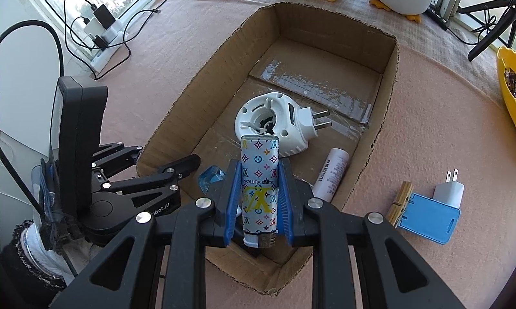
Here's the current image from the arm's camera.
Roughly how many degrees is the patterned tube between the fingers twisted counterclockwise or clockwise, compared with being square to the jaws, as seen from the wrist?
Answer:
clockwise by 2 degrees
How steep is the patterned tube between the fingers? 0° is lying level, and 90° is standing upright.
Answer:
12 degrees
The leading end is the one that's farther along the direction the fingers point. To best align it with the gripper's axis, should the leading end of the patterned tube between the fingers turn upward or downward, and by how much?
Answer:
turn it downward by 61 degrees
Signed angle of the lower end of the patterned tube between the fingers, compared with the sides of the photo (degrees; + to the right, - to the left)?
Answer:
-2
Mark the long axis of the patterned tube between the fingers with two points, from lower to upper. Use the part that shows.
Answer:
column 258, row 248 and column 261, row 133
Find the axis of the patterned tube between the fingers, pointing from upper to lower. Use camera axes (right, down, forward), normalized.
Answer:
(-0.03, 1.00, -0.03)
